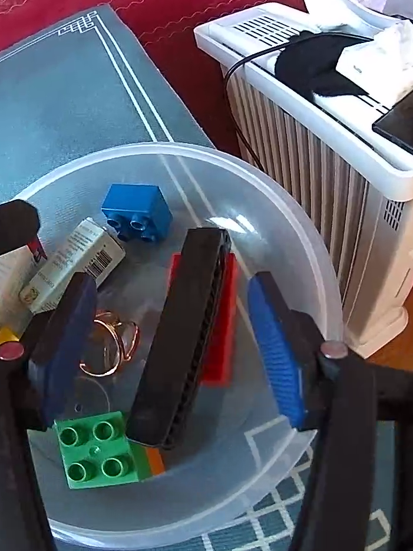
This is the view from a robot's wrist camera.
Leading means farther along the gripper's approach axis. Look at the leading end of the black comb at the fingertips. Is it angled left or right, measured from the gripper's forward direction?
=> right
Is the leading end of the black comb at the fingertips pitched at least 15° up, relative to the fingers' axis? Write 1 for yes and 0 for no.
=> 1
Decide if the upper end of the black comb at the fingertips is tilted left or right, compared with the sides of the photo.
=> right
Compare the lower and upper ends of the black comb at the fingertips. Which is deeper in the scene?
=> upper
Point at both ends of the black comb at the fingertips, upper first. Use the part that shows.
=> <212, 226> and <151, 447>
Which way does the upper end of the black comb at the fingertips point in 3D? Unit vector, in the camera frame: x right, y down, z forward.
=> x=0.19, y=-0.82, z=0.54
